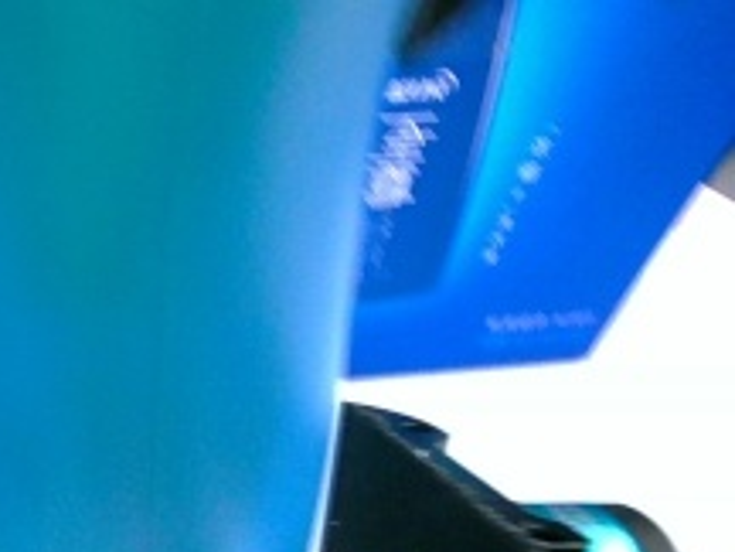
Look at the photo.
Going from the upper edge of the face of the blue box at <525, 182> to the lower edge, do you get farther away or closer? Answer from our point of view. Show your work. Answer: Normal (right, down, forward): [0.38, 0.59, -0.71]
Result: farther away
